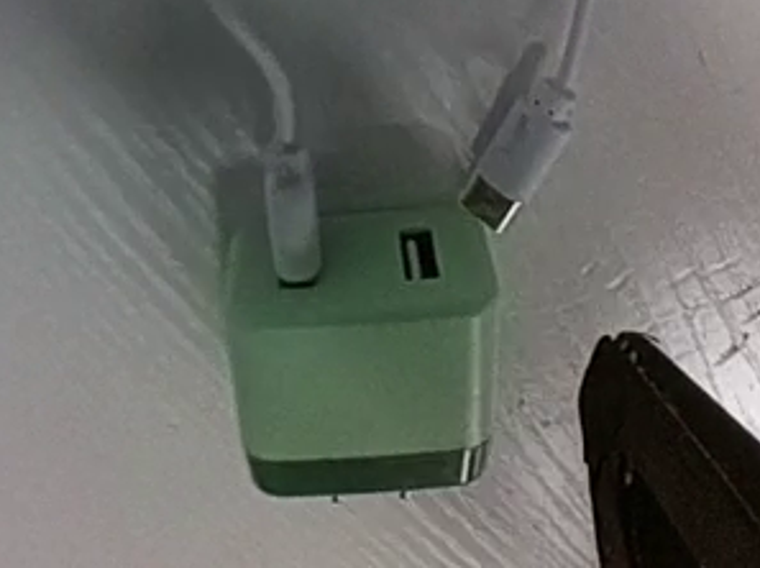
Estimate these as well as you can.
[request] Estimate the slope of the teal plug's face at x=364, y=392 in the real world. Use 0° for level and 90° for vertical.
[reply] 8°
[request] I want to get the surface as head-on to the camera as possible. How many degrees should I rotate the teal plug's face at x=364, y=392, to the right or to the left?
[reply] Turn it left by 2°
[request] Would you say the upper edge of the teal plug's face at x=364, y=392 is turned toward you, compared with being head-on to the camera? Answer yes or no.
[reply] Yes
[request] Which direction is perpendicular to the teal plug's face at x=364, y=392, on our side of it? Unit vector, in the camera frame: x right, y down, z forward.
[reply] [0.05, 0.54, -0.84]
